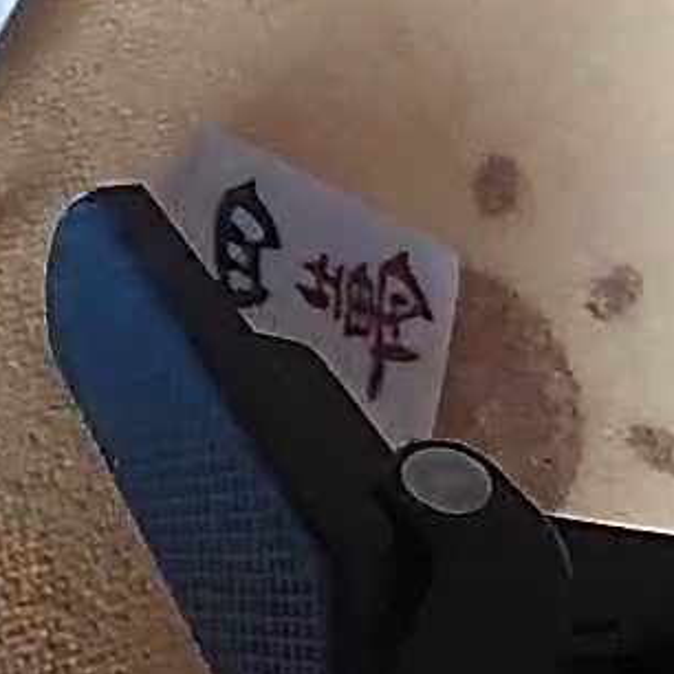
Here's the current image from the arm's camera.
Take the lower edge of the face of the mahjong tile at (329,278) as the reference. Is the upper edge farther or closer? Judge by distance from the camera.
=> farther
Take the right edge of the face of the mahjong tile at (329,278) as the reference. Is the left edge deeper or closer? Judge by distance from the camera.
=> closer
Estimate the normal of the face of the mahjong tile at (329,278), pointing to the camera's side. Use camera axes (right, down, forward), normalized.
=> [0.56, -0.36, -0.75]
